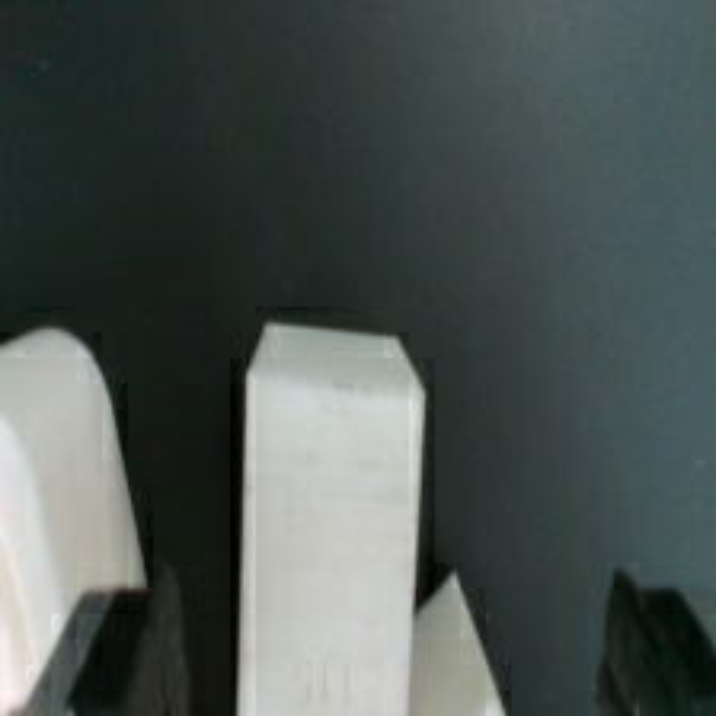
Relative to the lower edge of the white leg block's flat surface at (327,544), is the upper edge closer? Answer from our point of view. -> yes
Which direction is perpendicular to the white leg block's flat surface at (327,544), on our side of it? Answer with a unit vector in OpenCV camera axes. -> (0.03, 0.21, -0.98)
